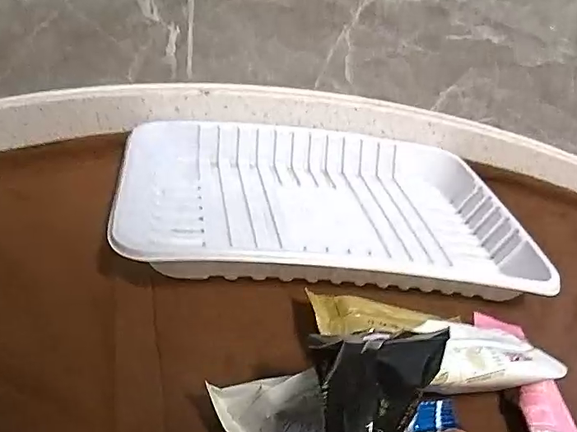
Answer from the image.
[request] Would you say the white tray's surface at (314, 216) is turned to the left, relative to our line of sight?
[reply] No.
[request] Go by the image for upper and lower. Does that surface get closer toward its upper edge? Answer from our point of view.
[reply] No.
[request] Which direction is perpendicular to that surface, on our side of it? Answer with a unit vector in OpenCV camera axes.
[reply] (0.16, -0.85, -0.50)
